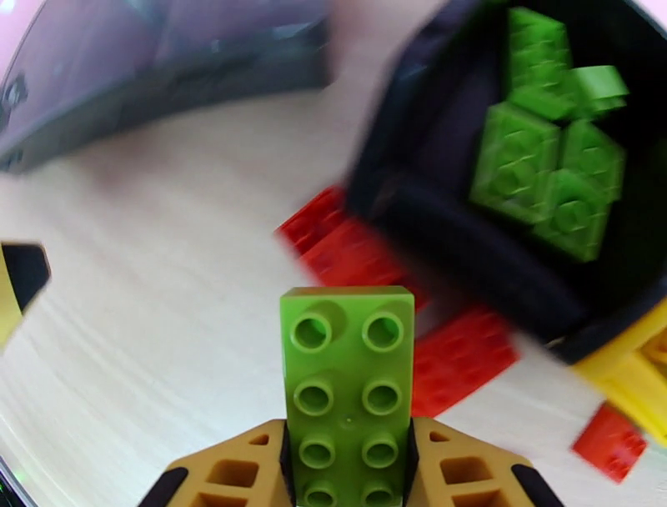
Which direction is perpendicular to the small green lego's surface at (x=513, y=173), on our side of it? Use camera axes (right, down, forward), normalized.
[-0.16, -0.05, -0.99]
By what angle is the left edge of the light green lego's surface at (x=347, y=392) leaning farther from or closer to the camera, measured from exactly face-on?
farther from the camera by 2°
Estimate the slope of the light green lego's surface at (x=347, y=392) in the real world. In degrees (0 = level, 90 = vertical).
5°
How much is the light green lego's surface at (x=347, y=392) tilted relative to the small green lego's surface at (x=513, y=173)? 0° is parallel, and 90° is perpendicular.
5°
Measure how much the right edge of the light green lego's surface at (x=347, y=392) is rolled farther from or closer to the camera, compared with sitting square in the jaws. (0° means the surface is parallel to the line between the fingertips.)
closer to the camera by 2°
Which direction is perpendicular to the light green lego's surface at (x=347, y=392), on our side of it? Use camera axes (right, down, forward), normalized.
[-0.07, -0.02, -1.00]
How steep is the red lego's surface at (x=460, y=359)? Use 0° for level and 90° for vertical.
3°
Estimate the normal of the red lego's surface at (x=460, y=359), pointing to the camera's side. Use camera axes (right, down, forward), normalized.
[-0.17, -0.09, -0.98]
